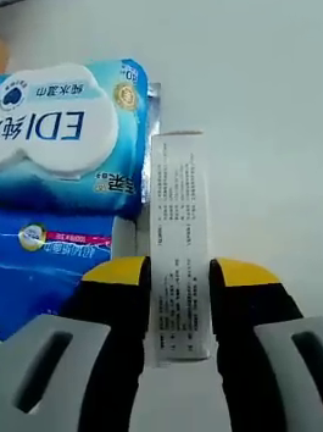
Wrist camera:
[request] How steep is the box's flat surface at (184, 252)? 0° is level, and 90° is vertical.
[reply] 5 deg
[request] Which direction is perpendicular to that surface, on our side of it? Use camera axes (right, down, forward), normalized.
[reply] [-0.03, -0.11, -0.99]
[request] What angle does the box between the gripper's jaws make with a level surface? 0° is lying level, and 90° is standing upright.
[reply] 2 deg
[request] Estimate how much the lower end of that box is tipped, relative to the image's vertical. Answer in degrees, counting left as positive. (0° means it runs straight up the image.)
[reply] 0
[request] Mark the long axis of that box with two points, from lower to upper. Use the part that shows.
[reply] (180, 362) and (179, 132)
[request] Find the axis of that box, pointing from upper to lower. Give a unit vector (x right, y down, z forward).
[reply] [-0.01, 0.99, -0.11]
